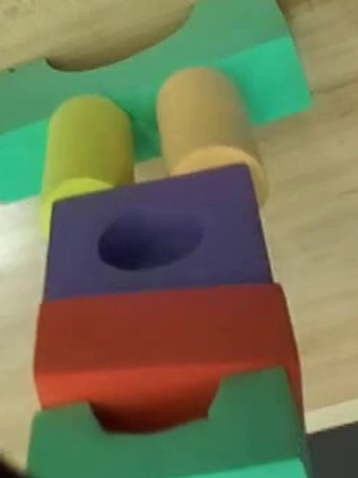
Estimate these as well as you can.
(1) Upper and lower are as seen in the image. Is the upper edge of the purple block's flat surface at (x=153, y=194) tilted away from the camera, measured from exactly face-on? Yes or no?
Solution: yes
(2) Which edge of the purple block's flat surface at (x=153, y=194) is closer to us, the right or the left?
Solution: right
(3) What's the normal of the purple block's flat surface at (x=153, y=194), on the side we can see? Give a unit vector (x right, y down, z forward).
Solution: [-0.19, -0.80, -0.57]
